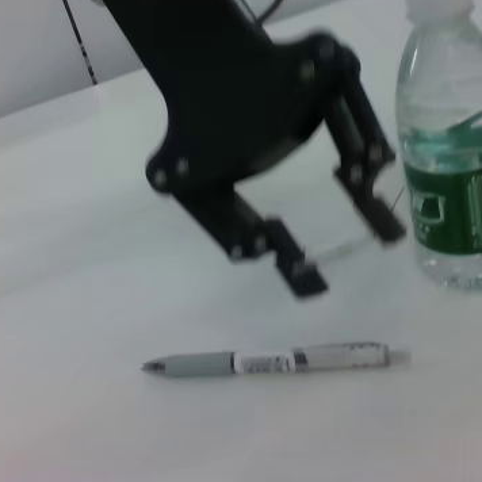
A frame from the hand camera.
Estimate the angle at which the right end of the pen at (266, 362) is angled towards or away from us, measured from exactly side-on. 13 degrees towards
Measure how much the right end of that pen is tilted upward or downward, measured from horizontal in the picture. 4 degrees up
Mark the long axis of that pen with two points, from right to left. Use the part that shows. (389, 354) and (142, 370)
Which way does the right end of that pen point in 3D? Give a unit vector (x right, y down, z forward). x=0.97, y=-0.09, z=-0.24
